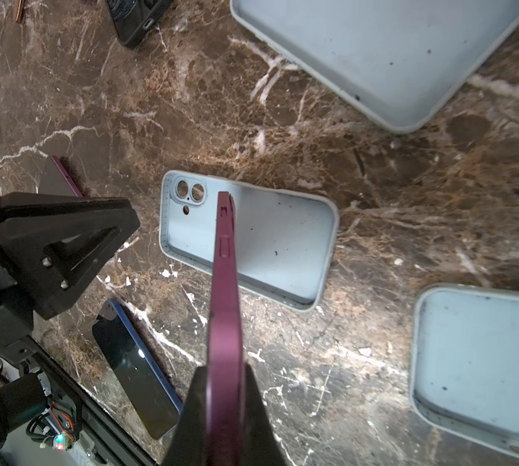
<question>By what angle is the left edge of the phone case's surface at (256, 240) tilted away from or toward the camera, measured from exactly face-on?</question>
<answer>away from the camera by 27°</answer>
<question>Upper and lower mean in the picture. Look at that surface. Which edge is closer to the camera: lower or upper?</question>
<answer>the upper edge</answer>
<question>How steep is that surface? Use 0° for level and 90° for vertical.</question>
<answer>1°</answer>
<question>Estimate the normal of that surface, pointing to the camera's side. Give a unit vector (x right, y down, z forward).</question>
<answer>x=-0.43, y=0.13, z=-0.89</answer>
